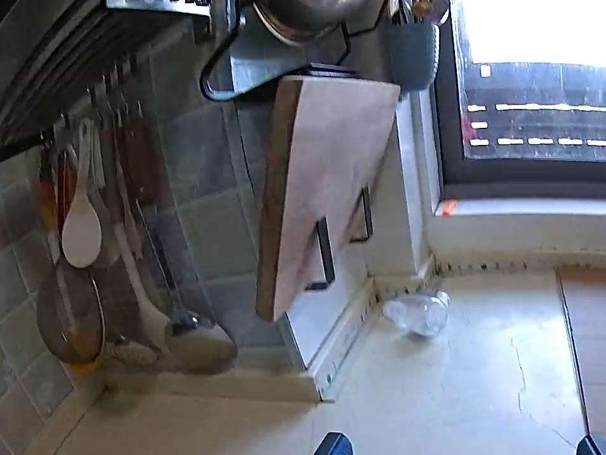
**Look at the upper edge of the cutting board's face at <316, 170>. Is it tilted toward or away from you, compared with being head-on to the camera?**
Toward

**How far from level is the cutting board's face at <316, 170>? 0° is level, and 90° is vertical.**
69°

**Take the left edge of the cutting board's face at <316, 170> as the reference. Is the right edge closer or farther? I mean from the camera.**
Farther

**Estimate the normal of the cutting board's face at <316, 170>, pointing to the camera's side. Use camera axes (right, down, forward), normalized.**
[0.89, 0.25, -0.38]

